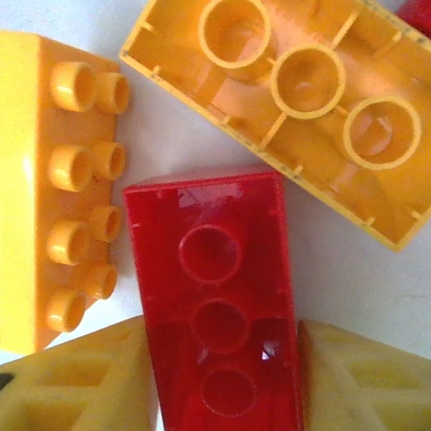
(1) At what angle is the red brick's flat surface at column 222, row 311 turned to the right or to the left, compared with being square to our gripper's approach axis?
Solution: Left by 3°
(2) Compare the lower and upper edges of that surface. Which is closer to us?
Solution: Upper
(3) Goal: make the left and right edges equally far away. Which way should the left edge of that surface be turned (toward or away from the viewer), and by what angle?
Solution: Turn it toward the viewer by 5°
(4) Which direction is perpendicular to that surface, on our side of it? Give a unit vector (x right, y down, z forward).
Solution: [-0.09, 0.23, -0.97]
